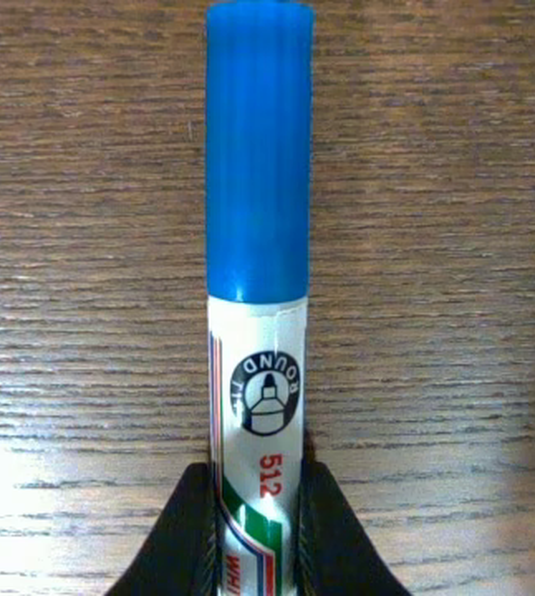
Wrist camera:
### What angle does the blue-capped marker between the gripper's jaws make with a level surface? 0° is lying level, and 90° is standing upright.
2 deg

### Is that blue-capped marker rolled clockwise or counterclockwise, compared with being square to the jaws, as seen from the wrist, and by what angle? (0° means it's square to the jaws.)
1 deg counterclockwise

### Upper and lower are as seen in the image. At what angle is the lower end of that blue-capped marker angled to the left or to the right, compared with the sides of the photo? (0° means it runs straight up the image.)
1 deg to the right

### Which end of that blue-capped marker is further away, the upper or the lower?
The lower end

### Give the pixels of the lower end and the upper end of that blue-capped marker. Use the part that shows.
(260, 595) and (254, 1)

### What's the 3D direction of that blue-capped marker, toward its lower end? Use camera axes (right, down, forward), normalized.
x=0.01, y=0.98, z=0.22

